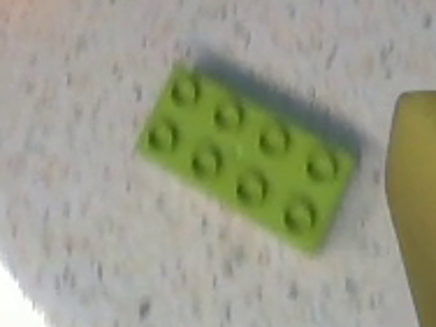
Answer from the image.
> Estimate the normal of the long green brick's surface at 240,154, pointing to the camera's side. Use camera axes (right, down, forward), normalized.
x=-0.20, y=-0.08, z=-0.98
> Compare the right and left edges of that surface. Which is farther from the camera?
Left.
